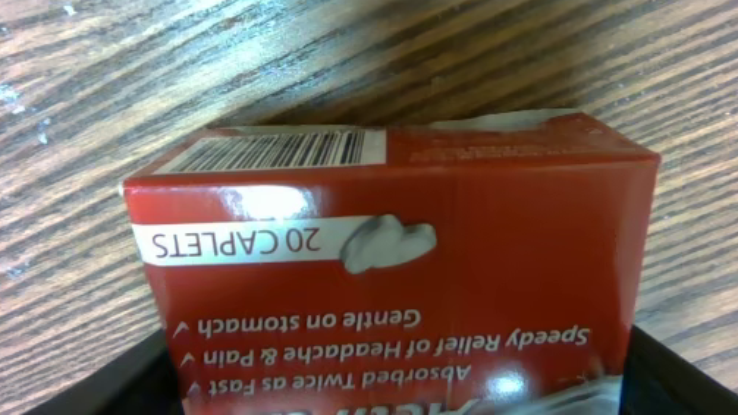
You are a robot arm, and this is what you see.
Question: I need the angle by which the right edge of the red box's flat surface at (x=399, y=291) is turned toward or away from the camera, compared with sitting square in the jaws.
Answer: 2 deg away

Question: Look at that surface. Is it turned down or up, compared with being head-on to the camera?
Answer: down

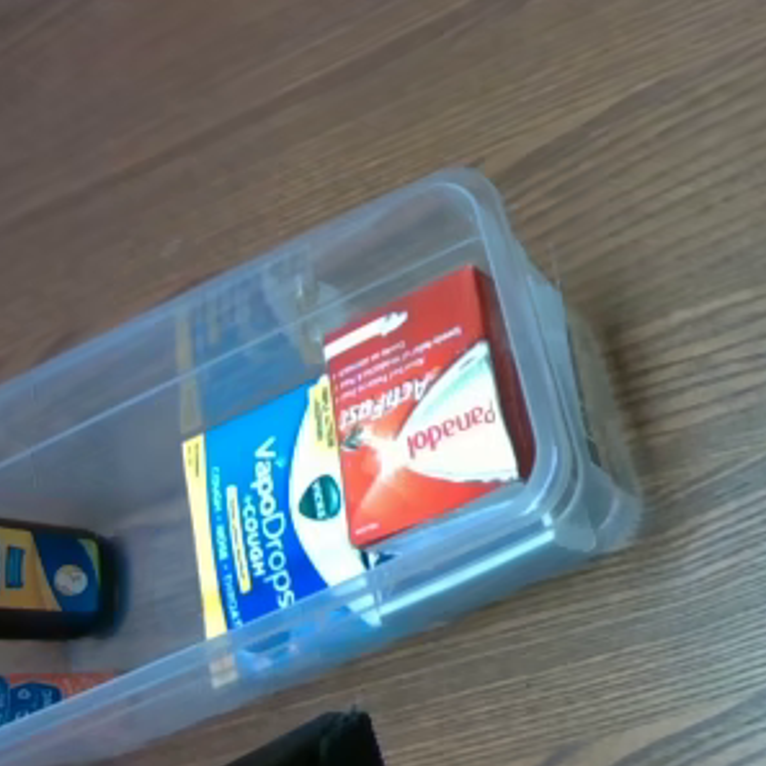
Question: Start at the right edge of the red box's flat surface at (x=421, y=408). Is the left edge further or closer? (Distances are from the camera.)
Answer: further

